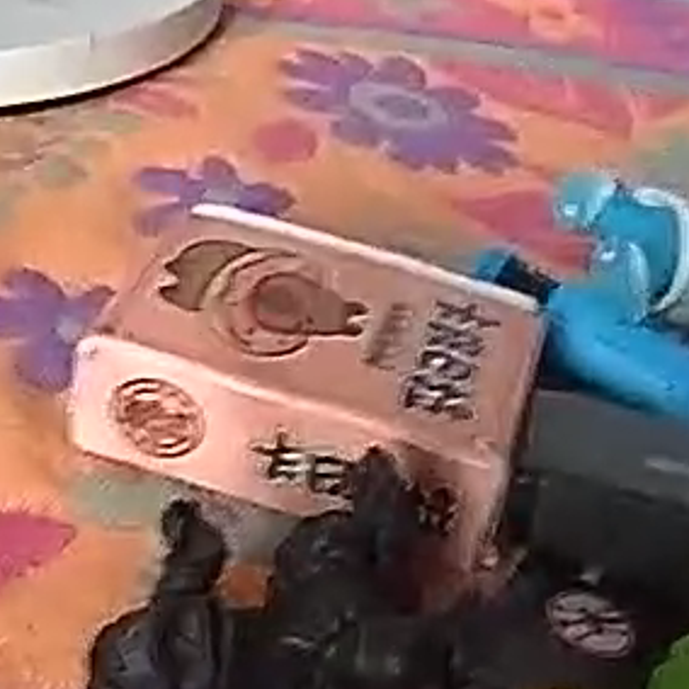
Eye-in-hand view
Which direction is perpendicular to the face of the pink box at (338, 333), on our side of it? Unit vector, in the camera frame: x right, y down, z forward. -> [0.18, -0.83, -0.53]
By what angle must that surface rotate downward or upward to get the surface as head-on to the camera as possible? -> Turn it down by 58°.
